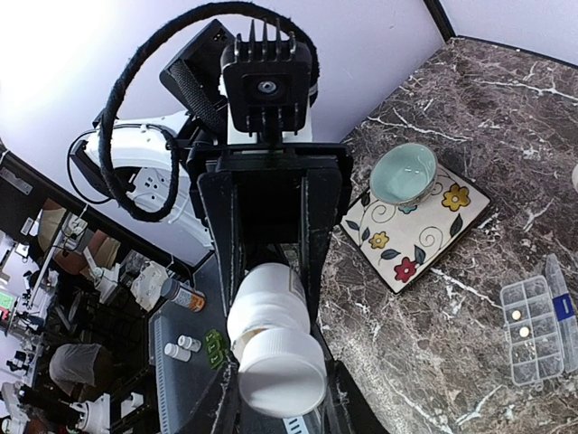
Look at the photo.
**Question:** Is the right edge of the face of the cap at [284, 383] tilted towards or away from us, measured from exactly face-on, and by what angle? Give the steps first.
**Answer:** Normal (right, down, forward): [0.00, 0.16, -0.99]
Result: Towards us by 1°

